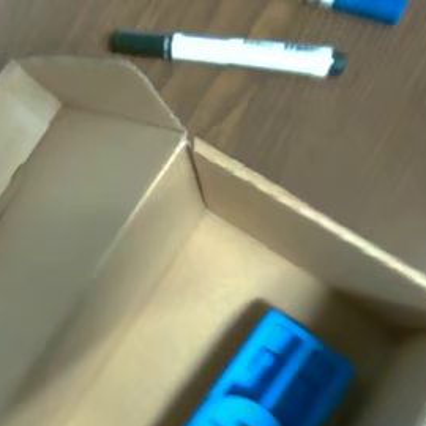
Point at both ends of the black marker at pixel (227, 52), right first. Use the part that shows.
(345, 63) and (112, 41)
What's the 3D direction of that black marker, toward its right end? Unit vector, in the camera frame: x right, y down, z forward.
[0.98, 0.17, -0.14]
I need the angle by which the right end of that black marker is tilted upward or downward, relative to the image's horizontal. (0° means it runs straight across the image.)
5° down.
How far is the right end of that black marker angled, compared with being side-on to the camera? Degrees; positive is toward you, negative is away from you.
9
